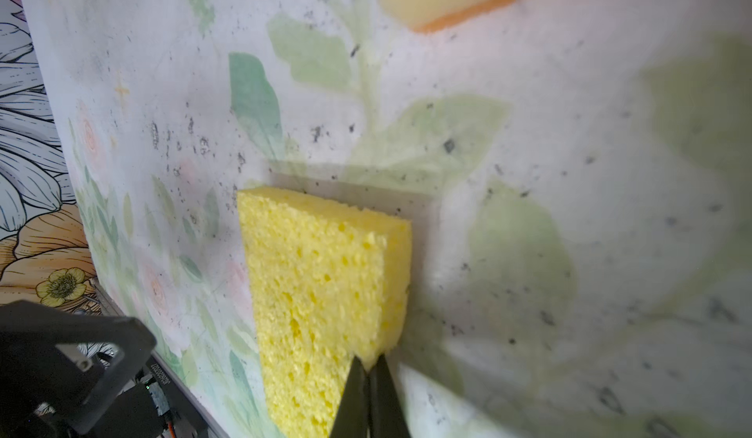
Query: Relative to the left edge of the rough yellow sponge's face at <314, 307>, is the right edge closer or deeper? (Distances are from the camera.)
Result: Closer.
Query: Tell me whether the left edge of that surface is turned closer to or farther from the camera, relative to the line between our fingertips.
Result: Farther from the camera.
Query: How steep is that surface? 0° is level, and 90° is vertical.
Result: 3°.
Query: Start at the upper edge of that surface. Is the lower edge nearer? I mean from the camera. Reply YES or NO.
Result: NO
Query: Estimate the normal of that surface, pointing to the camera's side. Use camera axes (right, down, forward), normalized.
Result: x=-0.58, y=0.23, z=-0.78
